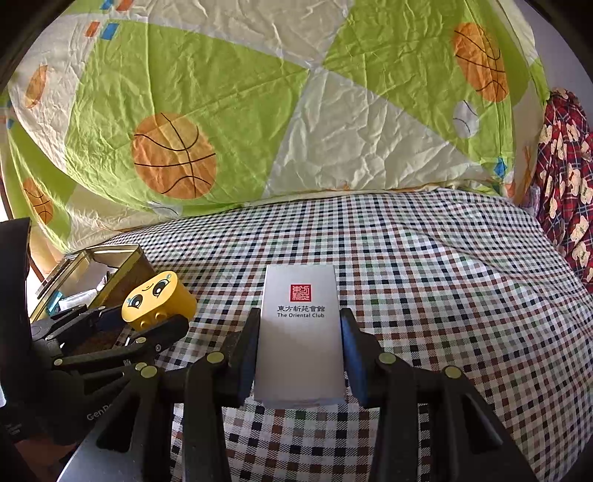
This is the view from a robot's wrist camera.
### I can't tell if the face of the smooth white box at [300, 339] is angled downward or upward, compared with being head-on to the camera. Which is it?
upward

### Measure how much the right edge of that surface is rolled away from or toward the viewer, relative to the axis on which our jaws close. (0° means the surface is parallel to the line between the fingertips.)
toward the viewer by 2°

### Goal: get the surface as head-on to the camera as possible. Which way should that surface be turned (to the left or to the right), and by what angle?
turn it to the right by 1°

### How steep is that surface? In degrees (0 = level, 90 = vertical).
14°

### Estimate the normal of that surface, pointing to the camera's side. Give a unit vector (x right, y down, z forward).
x=-0.03, y=-0.69, z=-0.72

